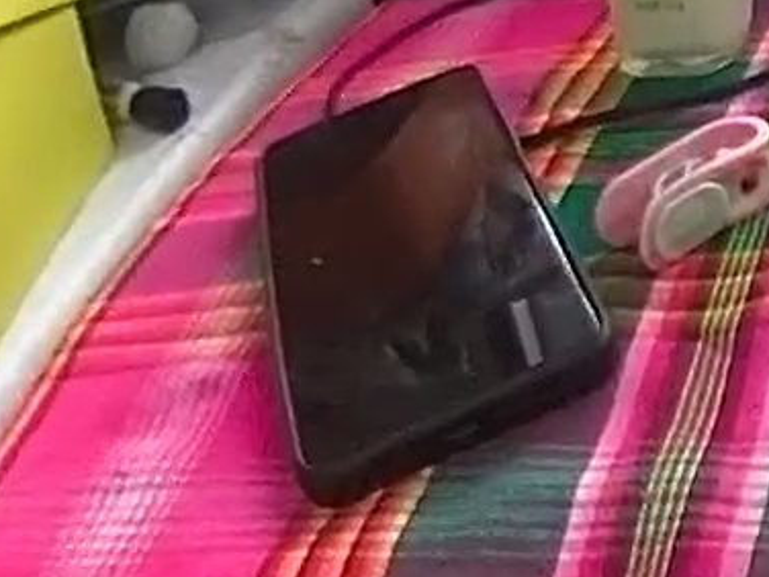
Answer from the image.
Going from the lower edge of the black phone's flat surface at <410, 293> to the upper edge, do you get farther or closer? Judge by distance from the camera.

farther

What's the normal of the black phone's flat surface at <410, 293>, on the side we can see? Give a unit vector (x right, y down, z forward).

(-0.32, -0.79, -0.53)

